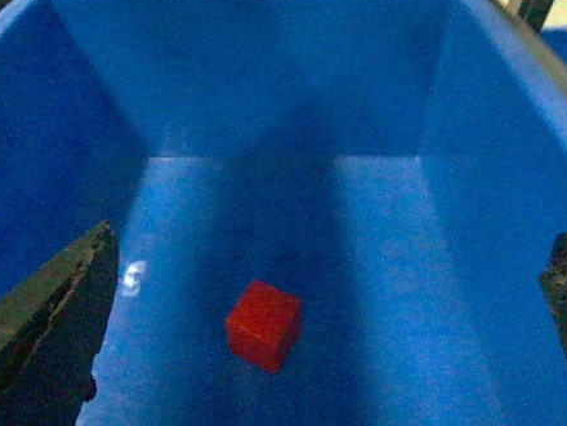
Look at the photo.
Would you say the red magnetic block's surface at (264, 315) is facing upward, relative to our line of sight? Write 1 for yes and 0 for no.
1
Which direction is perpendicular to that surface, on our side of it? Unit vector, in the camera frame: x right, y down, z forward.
x=0.03, y=-0.65, z=-0.76
